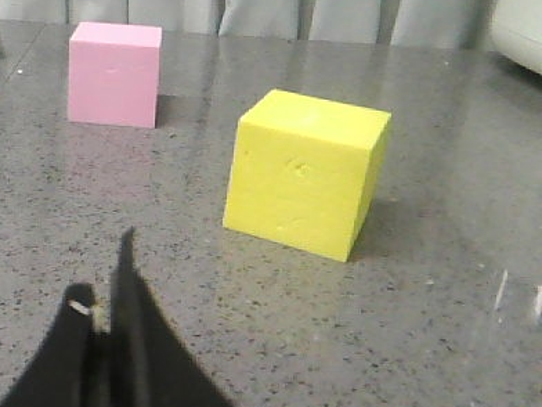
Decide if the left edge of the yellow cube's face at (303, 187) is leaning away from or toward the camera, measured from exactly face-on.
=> Away
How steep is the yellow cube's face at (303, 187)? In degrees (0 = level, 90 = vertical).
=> 89 degrees
